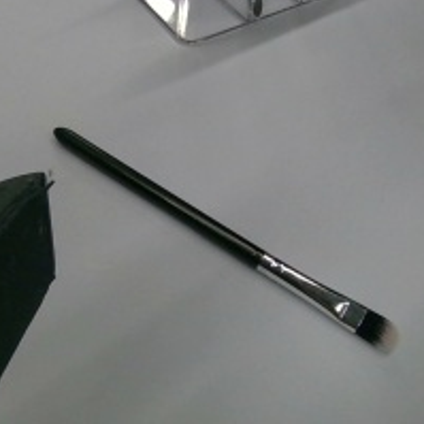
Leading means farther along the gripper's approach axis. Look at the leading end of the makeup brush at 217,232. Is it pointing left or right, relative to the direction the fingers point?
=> Left
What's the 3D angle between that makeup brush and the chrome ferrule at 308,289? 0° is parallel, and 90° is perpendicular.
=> 1°
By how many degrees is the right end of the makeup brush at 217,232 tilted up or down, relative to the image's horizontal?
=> Down by 32°
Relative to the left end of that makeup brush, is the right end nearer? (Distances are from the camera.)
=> Yes
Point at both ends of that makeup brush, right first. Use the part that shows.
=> 395,343 and 54,130
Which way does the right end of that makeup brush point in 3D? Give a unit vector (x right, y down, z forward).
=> (0.84, 0.51, -0.16)
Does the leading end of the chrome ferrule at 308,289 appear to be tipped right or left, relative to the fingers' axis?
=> Left
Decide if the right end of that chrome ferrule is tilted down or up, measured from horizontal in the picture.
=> Down
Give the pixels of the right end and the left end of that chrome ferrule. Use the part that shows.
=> 362,321 and 258,259
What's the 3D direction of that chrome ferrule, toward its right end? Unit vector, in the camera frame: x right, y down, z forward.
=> (0.85, 0.50, -0.17)
